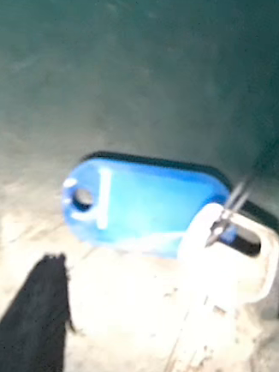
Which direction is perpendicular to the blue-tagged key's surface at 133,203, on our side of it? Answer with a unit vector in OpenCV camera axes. [-0.21, 0.31, -0.93]
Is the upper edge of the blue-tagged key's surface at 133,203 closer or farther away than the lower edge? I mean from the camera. closer
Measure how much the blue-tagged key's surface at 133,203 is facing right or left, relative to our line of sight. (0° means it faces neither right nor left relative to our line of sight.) left by 14°
